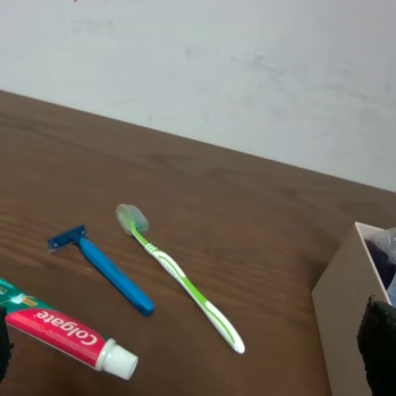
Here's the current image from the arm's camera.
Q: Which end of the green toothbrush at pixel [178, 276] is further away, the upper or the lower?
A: the upper end
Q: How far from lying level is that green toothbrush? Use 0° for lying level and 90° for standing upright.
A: 0°
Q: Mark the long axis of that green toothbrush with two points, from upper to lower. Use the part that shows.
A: [117, 206] and [245, 350]
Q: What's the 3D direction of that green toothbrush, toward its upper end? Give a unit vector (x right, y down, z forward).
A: [-0.63, -0.55, 0.55]
